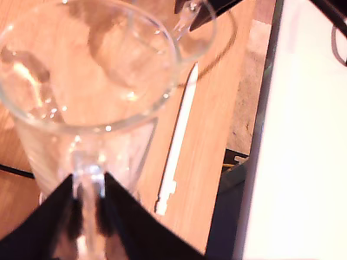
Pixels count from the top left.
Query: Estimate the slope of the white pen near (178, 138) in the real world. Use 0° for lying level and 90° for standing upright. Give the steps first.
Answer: Ends: upper (196, 63); lower (160, 214)
Axis, lower to upper (right, down, forward): (0.22, -0.91, 0.35)
Up: (0.31, -0.26, -0.91)
Result: 1°
